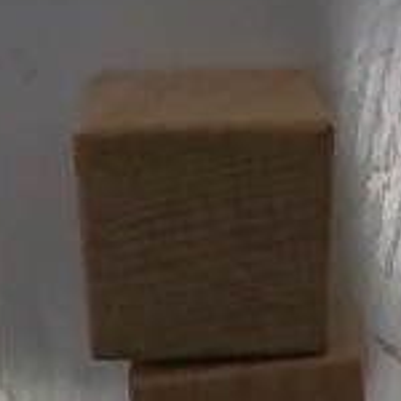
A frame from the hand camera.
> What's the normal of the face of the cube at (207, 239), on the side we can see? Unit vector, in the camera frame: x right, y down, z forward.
x=-0.01, y=0.34, z=-0.94
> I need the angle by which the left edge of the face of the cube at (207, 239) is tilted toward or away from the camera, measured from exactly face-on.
0 degrees
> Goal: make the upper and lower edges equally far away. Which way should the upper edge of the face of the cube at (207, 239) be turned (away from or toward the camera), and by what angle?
Turn it 22 degrees away from the camera
